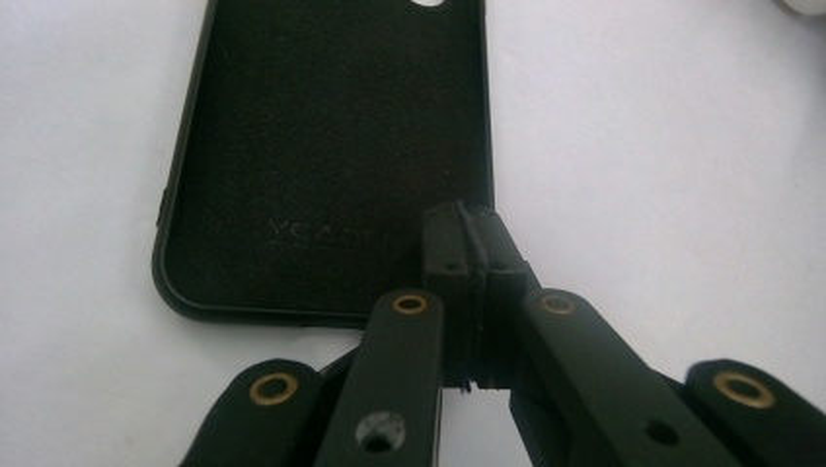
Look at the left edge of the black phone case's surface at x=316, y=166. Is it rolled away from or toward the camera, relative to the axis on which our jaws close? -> toward
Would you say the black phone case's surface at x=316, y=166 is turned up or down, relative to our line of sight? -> up
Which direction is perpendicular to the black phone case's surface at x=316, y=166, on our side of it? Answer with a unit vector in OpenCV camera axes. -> x=0.30, y=-0.30, z=-0.91
